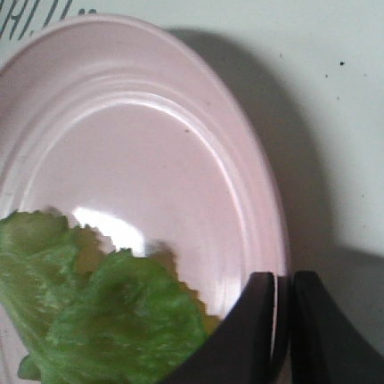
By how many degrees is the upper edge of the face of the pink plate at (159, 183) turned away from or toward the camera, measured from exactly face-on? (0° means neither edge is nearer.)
Away by 1 deg
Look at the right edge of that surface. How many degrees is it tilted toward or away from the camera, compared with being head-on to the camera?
Toward by 45 deg
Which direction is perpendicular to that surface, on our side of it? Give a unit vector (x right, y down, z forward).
(-0.66, 0.00, -0.75)
